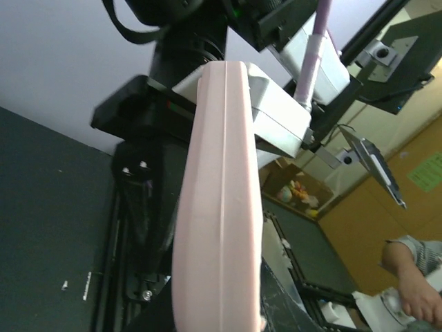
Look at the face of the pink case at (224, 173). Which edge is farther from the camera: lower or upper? the upper edge
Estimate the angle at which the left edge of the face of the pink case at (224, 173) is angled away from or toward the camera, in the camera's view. 3 degrees away from the camera
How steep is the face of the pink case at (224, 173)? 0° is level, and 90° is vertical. 47 degrees
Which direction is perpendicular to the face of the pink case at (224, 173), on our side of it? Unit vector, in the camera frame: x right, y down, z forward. [-0.05, -0.59, -0.80]
